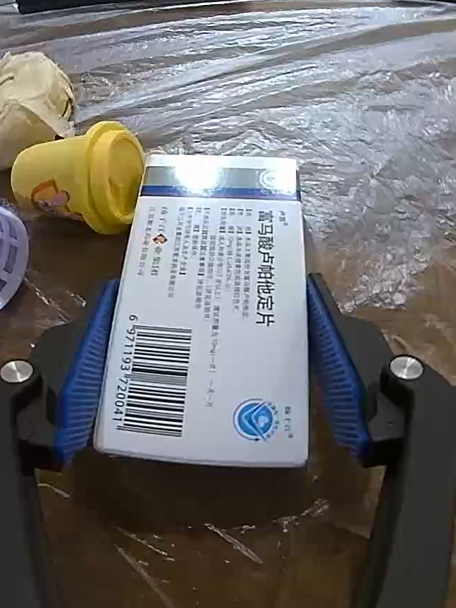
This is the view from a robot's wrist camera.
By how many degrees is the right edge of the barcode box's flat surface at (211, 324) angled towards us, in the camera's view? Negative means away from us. 2
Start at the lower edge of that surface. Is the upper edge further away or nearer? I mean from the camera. Further away
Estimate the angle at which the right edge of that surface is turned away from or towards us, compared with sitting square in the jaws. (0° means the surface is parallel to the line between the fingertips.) Towards by 2 degrees
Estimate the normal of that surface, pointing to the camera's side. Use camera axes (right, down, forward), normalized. x=-0.01, y=-0.41, z=-0.91
